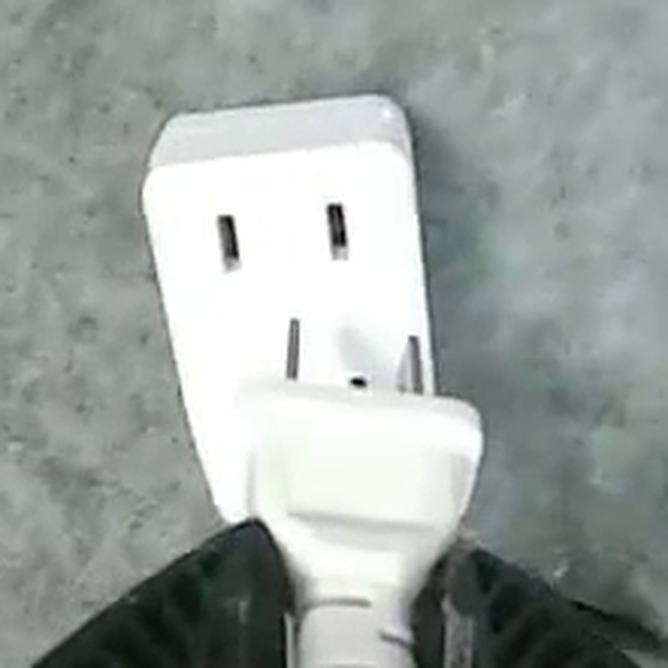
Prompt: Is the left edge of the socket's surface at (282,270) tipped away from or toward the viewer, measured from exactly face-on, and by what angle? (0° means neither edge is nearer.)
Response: 8 deg away.

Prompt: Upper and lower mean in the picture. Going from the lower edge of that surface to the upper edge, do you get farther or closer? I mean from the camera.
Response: Closer.

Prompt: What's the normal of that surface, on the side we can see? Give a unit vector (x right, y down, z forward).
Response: x=-0.09, y=0.38, z=-0.92

